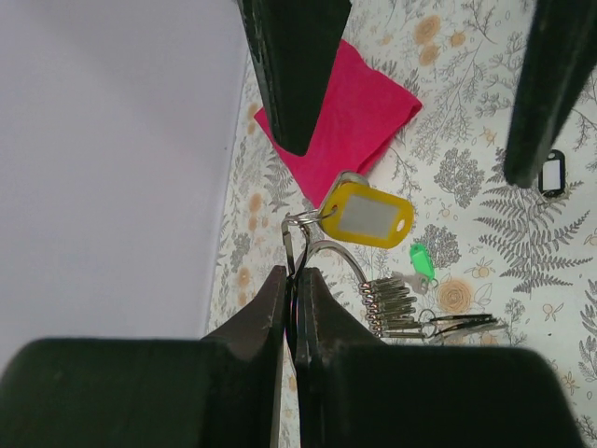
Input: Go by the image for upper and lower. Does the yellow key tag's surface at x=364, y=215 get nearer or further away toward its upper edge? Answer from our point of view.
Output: Nearer
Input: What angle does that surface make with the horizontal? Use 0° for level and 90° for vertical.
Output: 82°
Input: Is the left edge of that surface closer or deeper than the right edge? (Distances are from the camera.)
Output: Closer
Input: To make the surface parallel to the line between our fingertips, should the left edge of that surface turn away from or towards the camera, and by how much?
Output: Turn it away from the camera by 28°
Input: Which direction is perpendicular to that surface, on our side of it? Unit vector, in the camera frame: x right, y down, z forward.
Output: (0.47, 0.34, -0.81)
